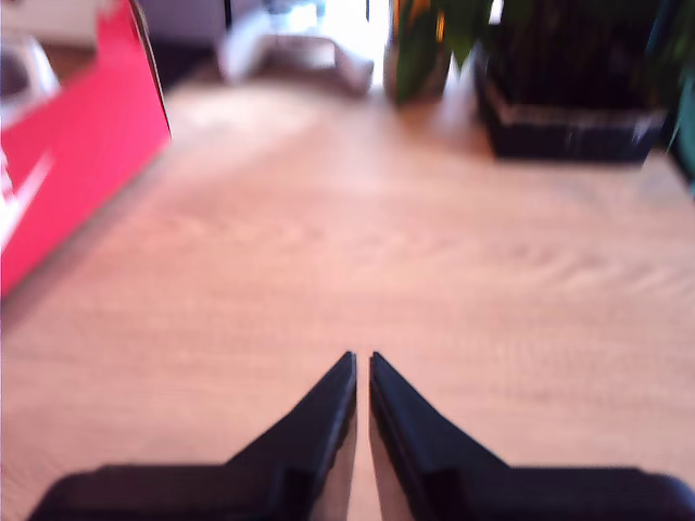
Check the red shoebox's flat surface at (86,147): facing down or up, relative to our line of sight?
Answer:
Down
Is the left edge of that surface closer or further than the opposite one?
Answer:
Closer
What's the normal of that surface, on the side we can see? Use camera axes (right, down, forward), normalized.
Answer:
x=0.96, y=0.20, z=-0.19
